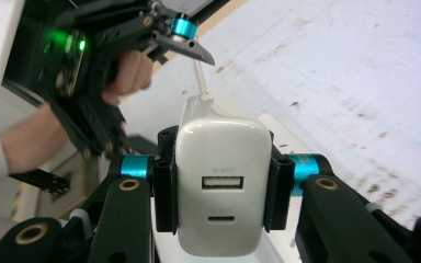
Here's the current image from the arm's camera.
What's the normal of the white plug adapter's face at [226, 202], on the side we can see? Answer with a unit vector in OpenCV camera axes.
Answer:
x=0.06, y=0.28, z=-0.96
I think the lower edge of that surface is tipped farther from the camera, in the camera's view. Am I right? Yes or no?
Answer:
Yes
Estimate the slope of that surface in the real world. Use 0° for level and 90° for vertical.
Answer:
59°
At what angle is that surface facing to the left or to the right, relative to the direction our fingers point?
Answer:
2° left
